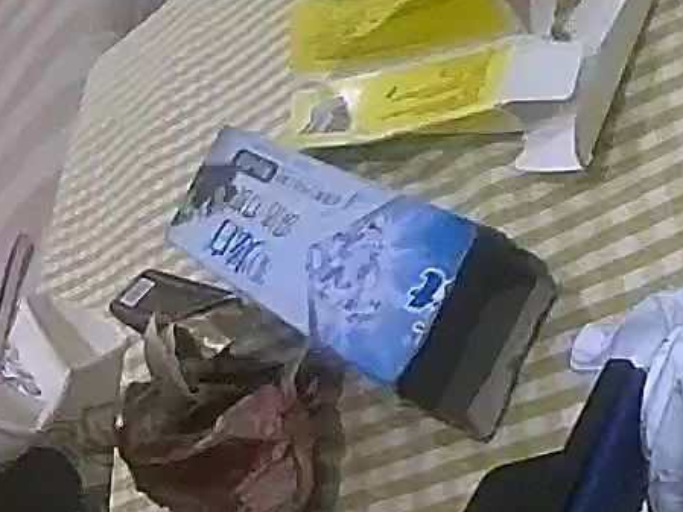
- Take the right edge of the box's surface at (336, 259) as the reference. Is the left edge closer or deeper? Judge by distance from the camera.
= Deeper
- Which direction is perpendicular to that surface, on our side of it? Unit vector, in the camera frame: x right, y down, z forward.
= [-0.69, -0.40, -0.60]
